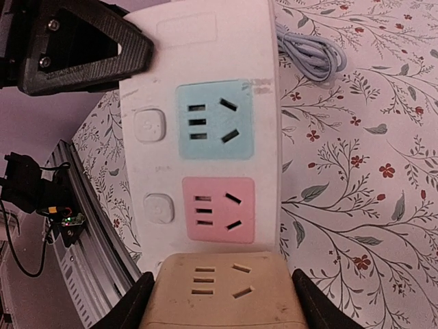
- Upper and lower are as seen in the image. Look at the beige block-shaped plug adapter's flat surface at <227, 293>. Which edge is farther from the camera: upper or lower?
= upper
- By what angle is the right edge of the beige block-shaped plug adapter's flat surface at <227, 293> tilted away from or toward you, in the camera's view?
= 1 degree toward
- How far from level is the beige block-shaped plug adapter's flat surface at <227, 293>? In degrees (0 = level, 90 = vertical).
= 52 degrees
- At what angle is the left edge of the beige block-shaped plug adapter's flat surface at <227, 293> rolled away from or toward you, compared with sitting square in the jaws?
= 0 degrees
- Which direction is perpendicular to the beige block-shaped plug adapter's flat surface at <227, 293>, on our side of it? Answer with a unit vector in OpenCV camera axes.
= x=-0.03, y=-0.96, z=-0.28
